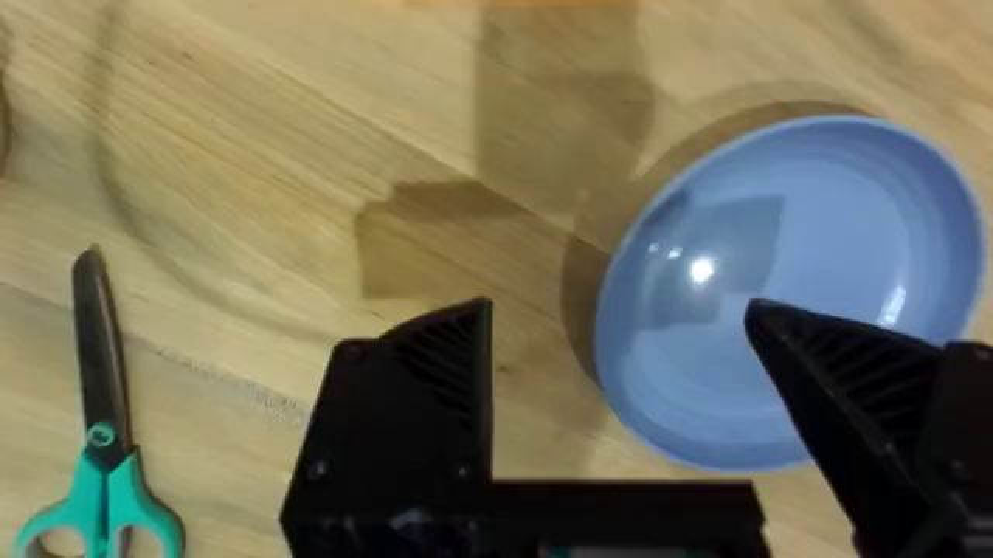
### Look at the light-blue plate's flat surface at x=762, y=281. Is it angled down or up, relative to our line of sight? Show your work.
Normal (right, down, forward): (0.10, 0.38, -0.92)
Result: Down.

